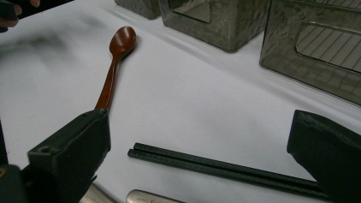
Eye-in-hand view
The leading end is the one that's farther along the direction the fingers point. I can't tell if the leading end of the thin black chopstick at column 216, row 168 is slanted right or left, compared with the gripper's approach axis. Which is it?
Left.
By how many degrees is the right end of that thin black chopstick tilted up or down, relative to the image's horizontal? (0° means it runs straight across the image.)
12° down.
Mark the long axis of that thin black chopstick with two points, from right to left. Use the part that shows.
column 328, row 193 and column 129, row 148
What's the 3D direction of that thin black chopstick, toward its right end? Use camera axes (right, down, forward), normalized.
[0.95, 0.12, -0.29]
